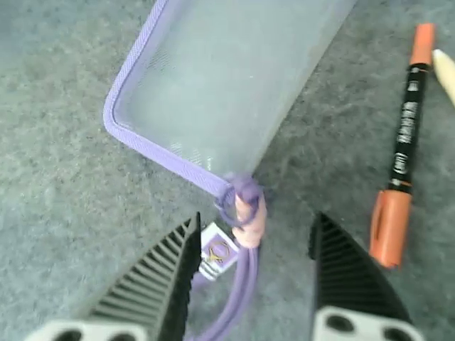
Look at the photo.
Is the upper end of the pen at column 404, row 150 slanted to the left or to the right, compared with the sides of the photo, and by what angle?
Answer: 10 degrees right.
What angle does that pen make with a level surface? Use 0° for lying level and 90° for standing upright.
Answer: 1 degree.
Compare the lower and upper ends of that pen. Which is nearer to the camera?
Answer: Lower.
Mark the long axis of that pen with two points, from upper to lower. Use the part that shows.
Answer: column 426, row 23 and column 382, row 266
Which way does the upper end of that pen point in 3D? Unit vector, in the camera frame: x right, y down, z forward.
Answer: x=0.24, y=-0.96, z=0.12
